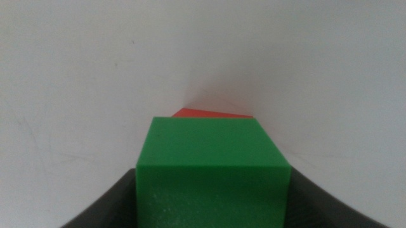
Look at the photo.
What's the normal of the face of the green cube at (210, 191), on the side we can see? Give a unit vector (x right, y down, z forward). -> [0.09, 0.15, -0.98]
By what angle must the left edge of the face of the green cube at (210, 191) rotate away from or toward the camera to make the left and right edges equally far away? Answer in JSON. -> {"turn": "away", "degrees": 7}
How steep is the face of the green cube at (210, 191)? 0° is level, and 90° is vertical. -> 9 degrees.
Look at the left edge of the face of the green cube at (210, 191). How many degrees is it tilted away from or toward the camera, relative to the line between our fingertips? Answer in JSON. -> {"direction": "toward", "degrees": 5}
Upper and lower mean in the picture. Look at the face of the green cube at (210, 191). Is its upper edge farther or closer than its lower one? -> Closer.
